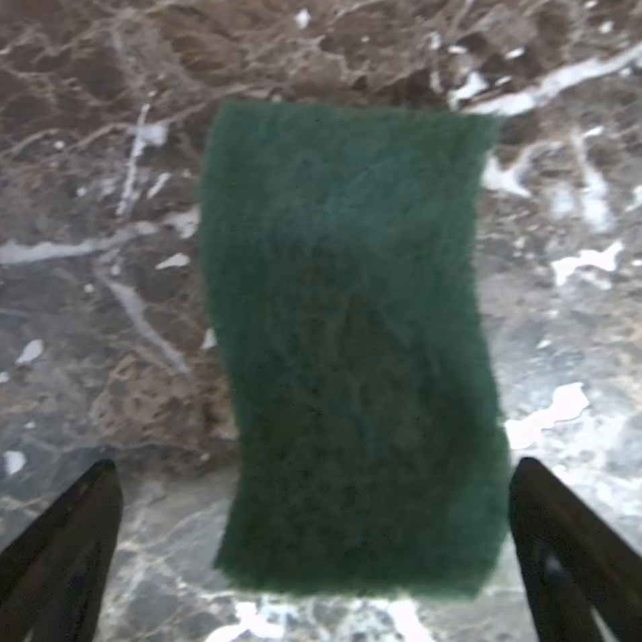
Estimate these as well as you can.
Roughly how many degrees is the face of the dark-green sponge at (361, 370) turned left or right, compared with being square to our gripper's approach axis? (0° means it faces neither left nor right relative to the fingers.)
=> Left by 2 degrees.
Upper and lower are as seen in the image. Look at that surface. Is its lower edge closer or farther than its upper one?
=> Farther.
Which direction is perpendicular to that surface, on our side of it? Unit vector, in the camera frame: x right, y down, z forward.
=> (0.00, 0.22, -0.98)
